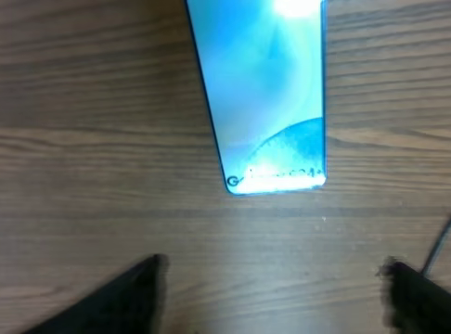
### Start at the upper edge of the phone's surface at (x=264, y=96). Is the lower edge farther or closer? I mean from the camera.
Farther

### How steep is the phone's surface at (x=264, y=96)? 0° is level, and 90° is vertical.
3°

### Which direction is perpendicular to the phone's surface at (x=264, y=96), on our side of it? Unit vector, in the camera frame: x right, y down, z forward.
x=-0.09, y=0.57, z=-0.82

